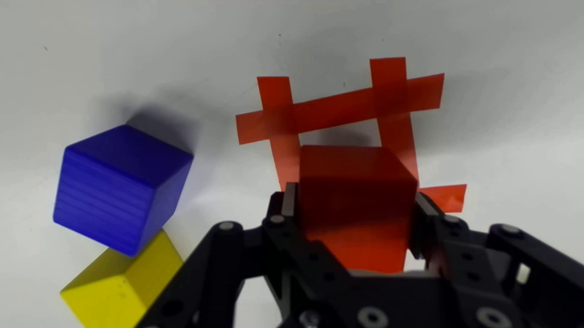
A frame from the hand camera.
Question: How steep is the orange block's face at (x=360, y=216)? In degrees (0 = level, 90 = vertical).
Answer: 6°

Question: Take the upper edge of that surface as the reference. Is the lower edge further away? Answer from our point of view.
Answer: Yes

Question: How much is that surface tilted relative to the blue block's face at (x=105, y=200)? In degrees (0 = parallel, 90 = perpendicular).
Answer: 6°

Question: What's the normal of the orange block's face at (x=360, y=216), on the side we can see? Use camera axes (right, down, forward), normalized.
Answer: [-0.01, 0.30, -0.95]

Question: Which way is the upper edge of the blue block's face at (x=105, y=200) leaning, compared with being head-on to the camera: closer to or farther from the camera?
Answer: Closer to the camera

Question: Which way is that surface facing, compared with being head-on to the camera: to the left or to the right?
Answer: To the left

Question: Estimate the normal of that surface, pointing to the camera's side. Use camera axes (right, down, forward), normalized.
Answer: [-0.10, 0.33, -0.94]

